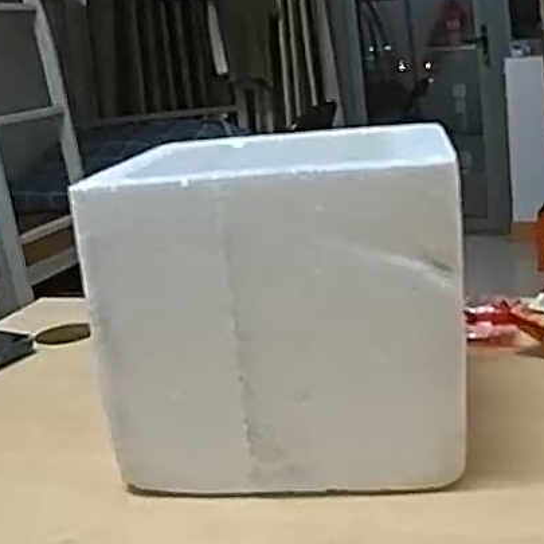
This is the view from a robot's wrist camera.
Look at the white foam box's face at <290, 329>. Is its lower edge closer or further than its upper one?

Further.

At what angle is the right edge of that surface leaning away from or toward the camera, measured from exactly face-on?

7° toward the camera.

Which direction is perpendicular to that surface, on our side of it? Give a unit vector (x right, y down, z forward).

(-0.14, 0.27, -0.95)

